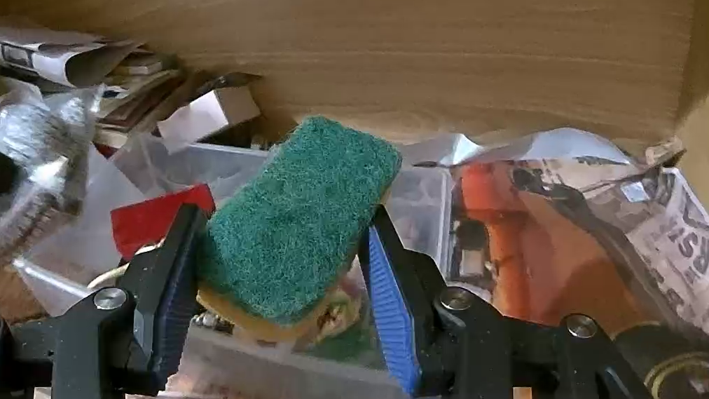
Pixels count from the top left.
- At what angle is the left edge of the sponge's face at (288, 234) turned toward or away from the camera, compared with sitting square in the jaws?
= Away by 4 deg
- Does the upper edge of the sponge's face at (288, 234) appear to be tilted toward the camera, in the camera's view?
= No
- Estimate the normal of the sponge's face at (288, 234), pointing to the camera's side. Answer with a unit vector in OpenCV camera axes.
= (0.07, -0.50, -0.86)
